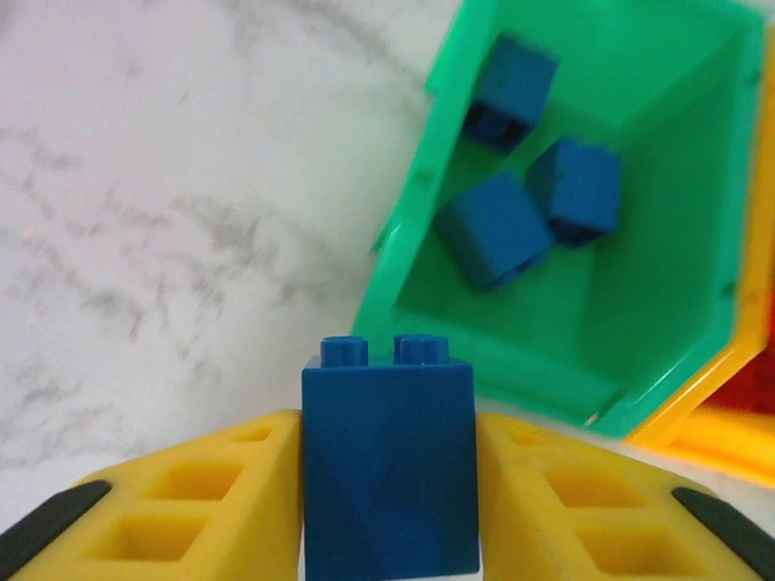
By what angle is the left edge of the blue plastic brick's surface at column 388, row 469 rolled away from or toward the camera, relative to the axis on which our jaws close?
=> Toward the camera by 4°
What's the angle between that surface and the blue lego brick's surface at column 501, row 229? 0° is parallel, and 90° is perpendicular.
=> 8°
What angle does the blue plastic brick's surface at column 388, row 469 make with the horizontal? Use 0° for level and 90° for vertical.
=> 11°
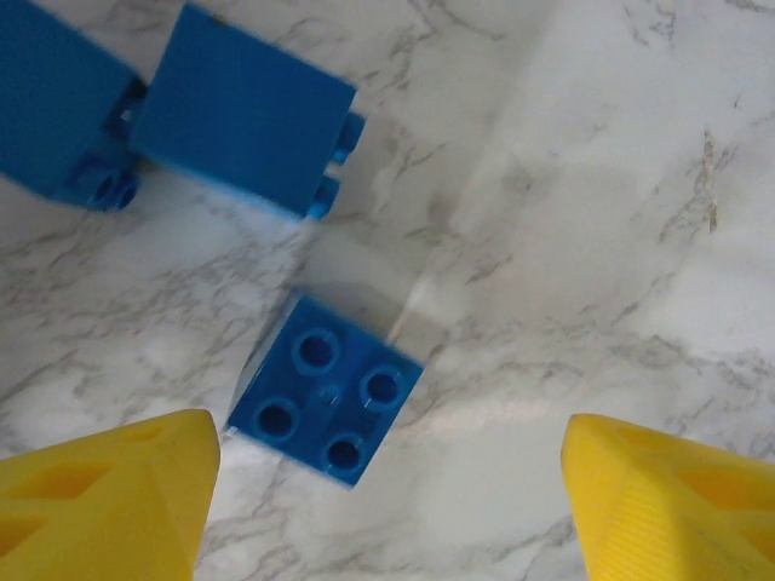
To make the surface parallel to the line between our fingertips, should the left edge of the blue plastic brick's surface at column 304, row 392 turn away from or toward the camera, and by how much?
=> Turn it away from the camera by 9°
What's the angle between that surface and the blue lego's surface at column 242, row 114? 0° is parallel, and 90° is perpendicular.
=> 5°
